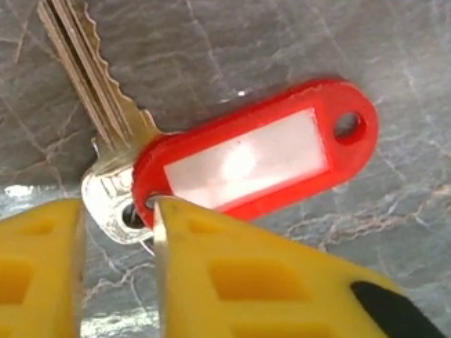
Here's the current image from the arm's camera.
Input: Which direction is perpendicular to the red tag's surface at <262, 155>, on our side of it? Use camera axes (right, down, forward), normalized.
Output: x=0.26, y=0.49, z=-0.83
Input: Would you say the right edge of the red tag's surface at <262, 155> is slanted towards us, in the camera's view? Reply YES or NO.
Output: NO
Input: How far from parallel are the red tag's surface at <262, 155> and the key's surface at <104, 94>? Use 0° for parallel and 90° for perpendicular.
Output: 2°
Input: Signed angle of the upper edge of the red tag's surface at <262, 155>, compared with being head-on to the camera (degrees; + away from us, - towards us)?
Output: -29
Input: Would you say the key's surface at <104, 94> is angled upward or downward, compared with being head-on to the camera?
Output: down
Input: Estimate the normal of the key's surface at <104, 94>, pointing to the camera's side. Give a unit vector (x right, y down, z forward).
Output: x=0.30, y=0.50, z=-0.81
